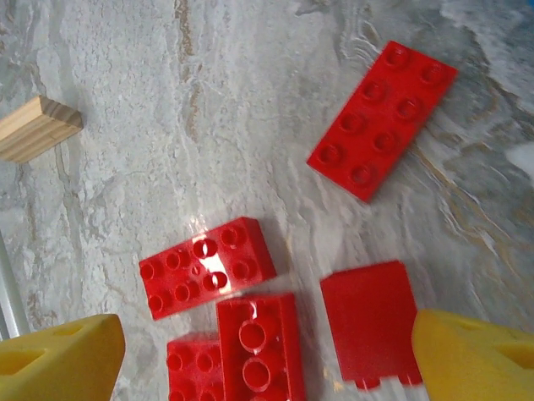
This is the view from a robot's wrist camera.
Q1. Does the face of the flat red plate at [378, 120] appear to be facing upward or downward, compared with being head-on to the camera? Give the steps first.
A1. Normal (right, down, forward): (-0.31, -0.12, -0.94)
Result: up

